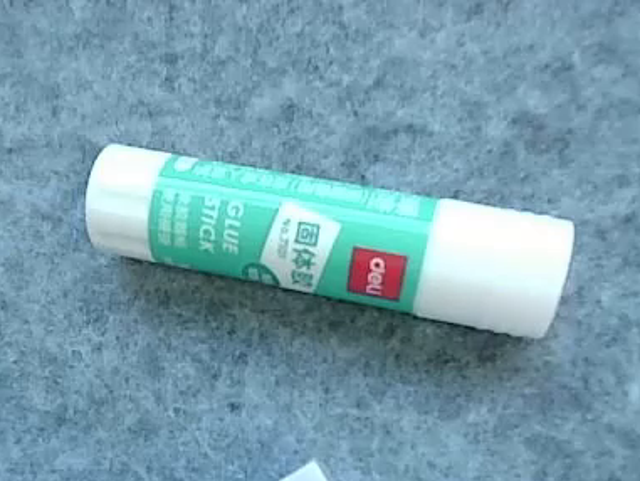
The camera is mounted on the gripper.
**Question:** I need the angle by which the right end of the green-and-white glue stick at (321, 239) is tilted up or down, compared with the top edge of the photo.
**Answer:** 12 degrees down

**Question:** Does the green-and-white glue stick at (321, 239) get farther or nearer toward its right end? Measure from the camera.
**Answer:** nearer

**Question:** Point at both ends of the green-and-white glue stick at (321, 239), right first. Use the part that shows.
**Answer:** (562, 289) and (87, 190)

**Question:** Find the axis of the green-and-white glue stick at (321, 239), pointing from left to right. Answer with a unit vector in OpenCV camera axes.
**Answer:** x=0.96, y=0.21, z=-0.16

